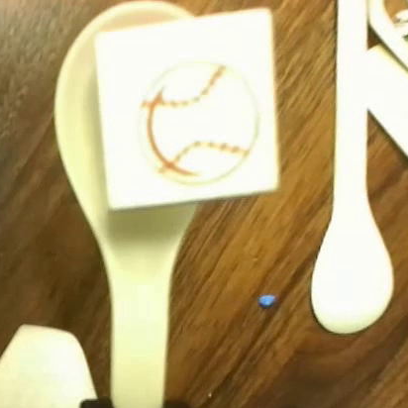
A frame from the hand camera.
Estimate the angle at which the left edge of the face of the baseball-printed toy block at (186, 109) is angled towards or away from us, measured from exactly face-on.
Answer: towards us by 4 degrees
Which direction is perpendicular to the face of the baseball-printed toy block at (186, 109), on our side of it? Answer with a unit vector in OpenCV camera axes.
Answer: x=0.09, y=0.07, z=-0.99
